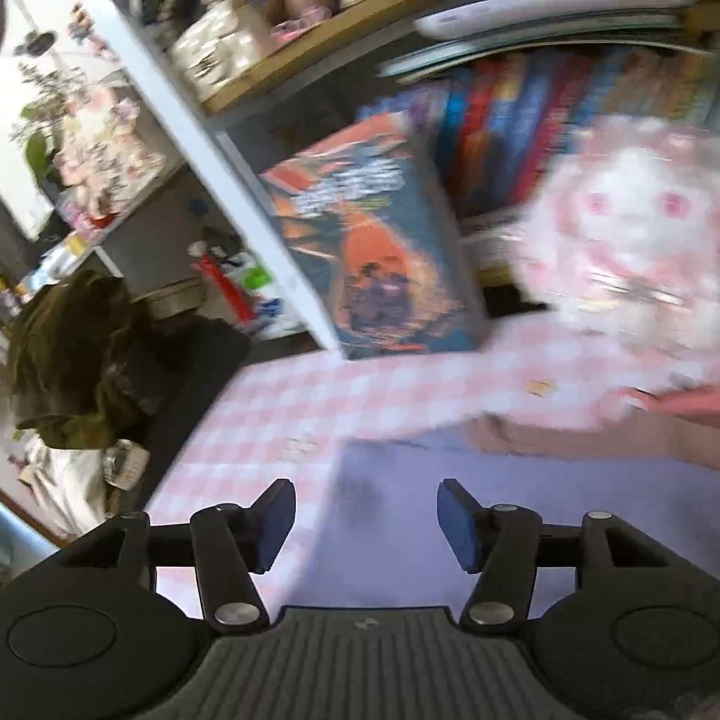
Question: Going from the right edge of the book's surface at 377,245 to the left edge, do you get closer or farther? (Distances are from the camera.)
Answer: farther

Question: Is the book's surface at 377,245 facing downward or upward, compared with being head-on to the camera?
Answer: down

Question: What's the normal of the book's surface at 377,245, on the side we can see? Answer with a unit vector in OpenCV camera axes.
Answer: [-0.55, 0.52, -0.65]

